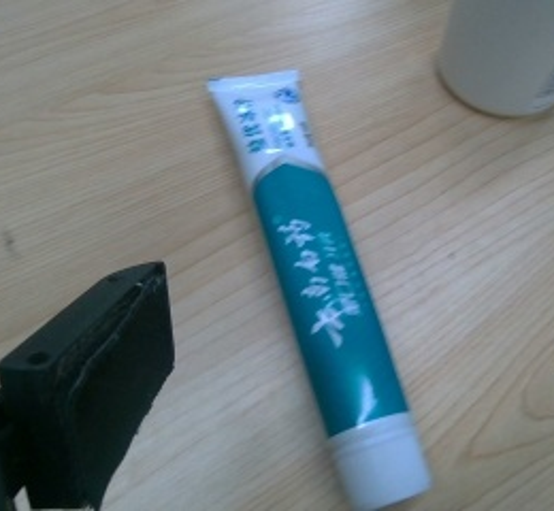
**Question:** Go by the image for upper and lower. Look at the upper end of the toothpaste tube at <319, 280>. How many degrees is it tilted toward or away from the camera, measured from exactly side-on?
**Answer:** Away from the camera by 30 degrees.

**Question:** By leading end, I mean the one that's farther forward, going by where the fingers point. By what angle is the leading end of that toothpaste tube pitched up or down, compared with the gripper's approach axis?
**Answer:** Up by 44 degrees.

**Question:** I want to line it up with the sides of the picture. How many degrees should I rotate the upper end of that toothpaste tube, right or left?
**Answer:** Turn it right by 18 degrees.

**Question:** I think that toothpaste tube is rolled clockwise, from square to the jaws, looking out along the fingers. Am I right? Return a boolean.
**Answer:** False

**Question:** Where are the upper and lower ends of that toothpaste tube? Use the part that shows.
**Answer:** <248, 68> and <393, 502>

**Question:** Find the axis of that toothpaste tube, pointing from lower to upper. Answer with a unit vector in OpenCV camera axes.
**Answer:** [-0.25, -0.84, 0.48]

